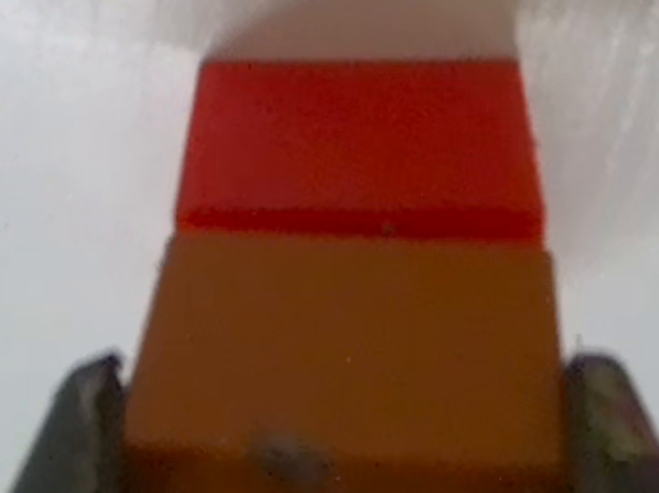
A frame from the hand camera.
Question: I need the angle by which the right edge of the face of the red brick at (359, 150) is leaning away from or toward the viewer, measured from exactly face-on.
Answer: away from the viewer by 3 deg

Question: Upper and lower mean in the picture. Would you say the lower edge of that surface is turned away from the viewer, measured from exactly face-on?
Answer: no

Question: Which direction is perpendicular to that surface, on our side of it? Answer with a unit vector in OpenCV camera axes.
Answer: (0.02, -0.78, -0.63)

